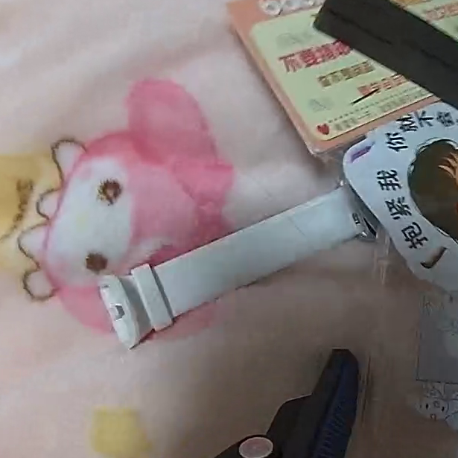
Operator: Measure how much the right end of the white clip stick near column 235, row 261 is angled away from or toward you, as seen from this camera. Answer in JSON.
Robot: {"direction": "toward", "degrees": 3}
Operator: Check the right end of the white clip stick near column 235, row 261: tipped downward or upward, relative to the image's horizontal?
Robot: up
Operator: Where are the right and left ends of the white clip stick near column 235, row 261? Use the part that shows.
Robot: column 363, row 205 and column 110, row 321
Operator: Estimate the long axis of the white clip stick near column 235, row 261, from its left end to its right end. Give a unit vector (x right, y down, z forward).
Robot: [0.92, -0.39, -0.03]
